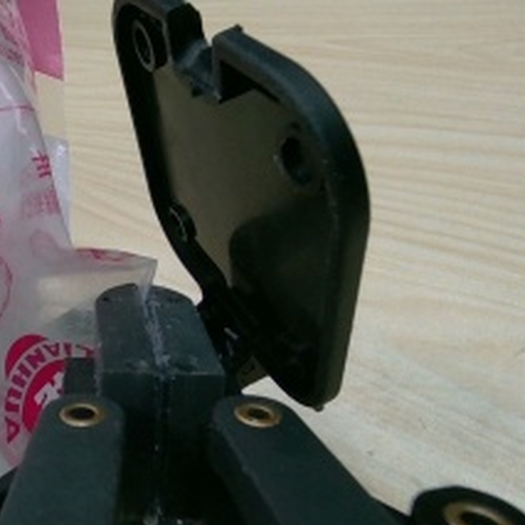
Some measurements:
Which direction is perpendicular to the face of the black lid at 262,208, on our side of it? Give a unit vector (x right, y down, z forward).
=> (-0.84, 0.43, -0.33)
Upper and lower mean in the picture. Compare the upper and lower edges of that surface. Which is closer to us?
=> The upper edge.
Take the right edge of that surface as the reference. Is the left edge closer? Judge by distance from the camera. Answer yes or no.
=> No.
